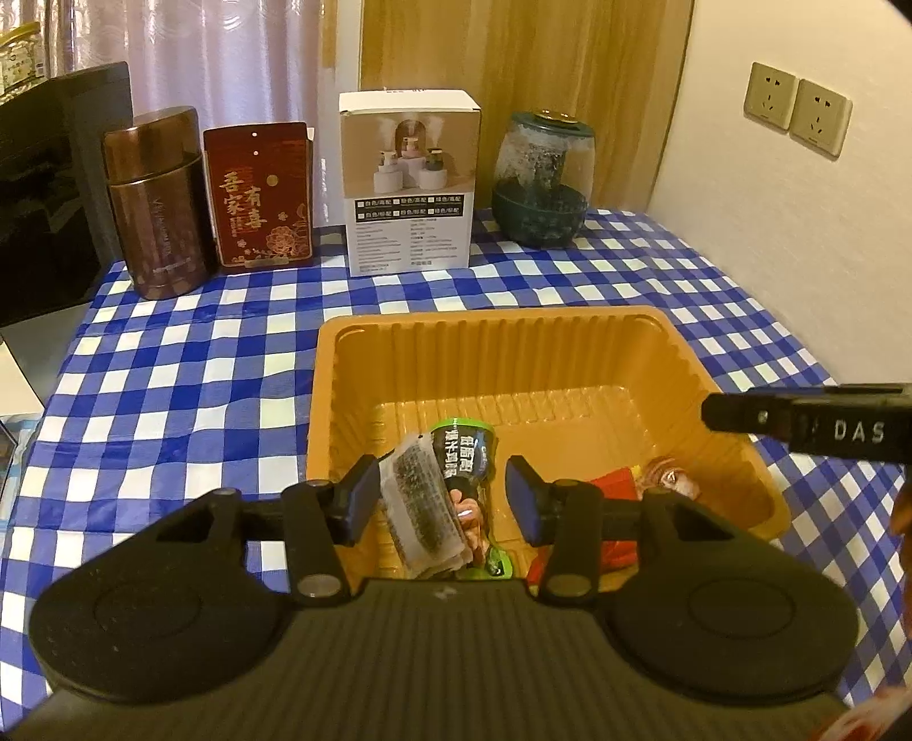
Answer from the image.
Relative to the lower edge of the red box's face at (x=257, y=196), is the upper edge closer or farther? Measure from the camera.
closer
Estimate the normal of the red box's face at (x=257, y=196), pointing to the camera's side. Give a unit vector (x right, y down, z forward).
x=0.28, y=0.68, z=-0.67
